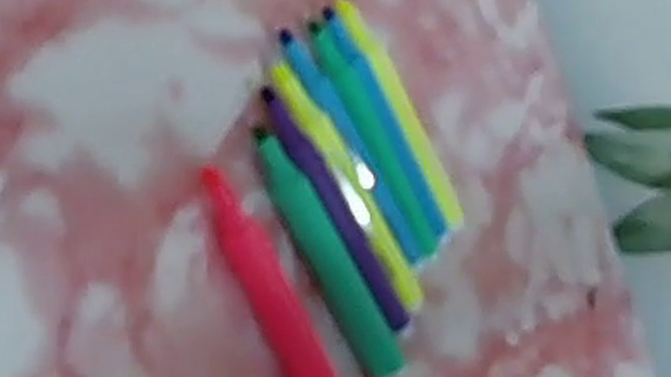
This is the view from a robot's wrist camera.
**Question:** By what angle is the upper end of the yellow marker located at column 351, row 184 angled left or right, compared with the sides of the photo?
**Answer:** Left by 30°

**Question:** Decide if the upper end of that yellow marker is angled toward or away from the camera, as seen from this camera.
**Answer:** Toward

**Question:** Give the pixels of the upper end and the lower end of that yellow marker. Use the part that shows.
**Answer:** column 280, row 61 and column 423, row 306

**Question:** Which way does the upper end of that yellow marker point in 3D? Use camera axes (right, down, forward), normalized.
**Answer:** [-0.48, -0.83, -0.29]

